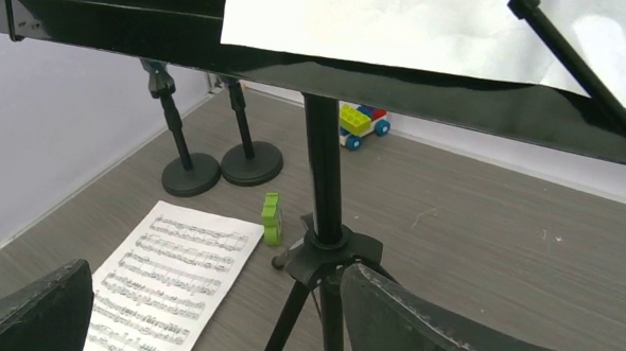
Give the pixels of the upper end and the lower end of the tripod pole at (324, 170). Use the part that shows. (320, 92) and (329, 246)
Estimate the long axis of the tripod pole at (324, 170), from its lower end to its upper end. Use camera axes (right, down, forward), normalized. [-0.07, -0.73, -0.68]
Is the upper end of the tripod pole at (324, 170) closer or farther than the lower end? closer
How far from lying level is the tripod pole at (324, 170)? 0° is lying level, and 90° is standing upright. 88°
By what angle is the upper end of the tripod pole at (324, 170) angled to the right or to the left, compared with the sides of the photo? to the left by 3°
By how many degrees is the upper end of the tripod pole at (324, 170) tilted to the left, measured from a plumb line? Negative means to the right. 0
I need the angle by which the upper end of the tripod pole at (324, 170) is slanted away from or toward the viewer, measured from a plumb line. toward the viewer by 2°
